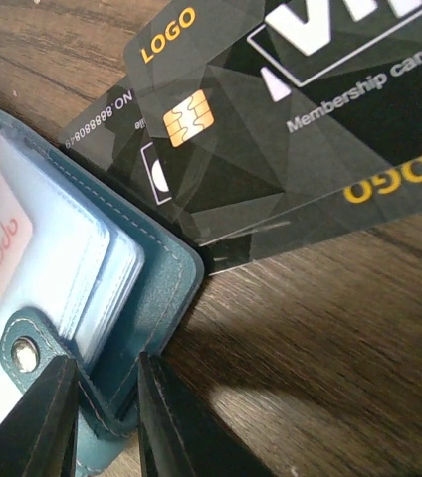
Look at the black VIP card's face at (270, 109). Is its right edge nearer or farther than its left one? Nearer.
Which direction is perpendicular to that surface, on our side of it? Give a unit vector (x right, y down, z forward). (-0.49, 0.05, -0.87)
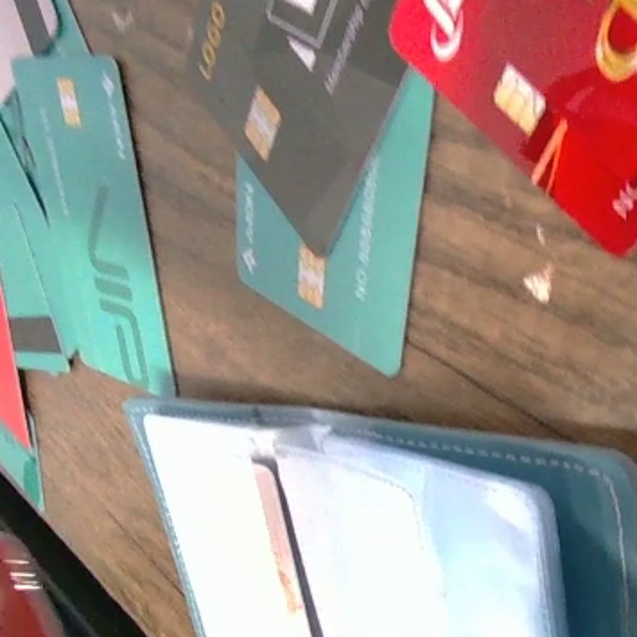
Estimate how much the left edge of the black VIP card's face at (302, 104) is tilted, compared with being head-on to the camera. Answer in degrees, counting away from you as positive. 56
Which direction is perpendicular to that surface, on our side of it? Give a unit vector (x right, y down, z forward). (-0.82, 0.18, -0.55)
